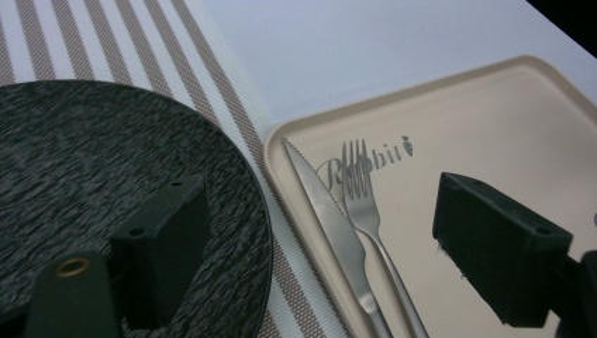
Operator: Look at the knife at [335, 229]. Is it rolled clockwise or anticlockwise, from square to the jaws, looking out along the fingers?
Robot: anticlockwise
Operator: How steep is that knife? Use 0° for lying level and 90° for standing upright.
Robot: 0 degrees
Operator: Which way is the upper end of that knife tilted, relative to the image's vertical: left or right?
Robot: left
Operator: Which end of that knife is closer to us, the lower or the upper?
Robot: lower
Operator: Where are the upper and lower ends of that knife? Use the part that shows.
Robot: [289, 135] and [388, 337]
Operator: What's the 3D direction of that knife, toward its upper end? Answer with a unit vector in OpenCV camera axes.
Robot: [-0.40, -0.83, 0.39]
